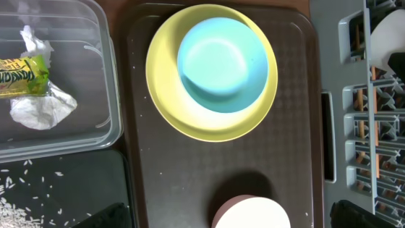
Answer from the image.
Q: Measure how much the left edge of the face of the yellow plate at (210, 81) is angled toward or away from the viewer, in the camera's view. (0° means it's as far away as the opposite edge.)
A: Toward by 14 degrees.
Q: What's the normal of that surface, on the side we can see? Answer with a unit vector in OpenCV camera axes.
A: x=0.21, y=0.01, z=-0.98
